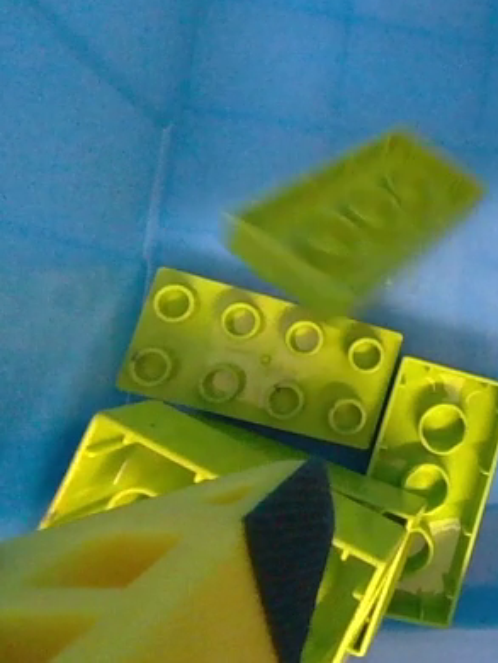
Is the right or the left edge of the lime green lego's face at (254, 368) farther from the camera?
left
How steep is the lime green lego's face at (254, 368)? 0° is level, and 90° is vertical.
4 deg
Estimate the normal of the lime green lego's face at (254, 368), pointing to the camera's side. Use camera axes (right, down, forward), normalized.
(-0.19, -0.03, -0.98)
